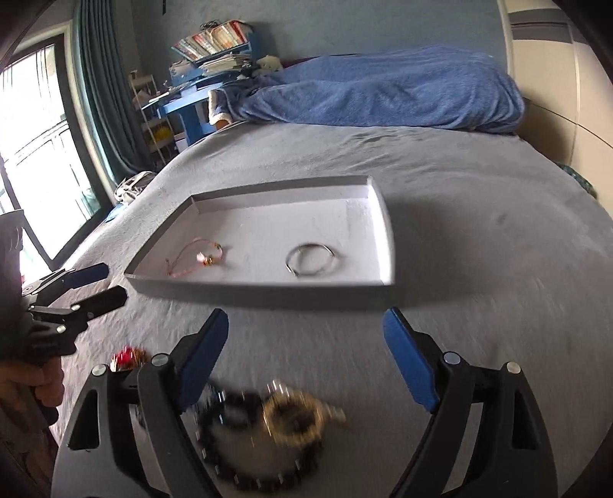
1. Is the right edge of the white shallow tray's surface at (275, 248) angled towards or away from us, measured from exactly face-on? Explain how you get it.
Normal (right, down, forward): [-0.15, -0.74, -0.65]
Result: towards
